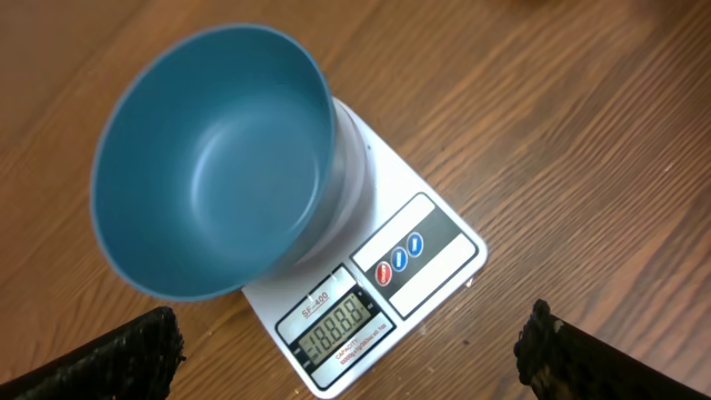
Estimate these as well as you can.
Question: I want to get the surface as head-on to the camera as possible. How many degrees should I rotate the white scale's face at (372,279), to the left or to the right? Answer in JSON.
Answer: {"turn": "right", "degrees": 11}

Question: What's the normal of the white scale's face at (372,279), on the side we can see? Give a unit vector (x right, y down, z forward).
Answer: x=-0.24, y=-0.18, z=-0.95

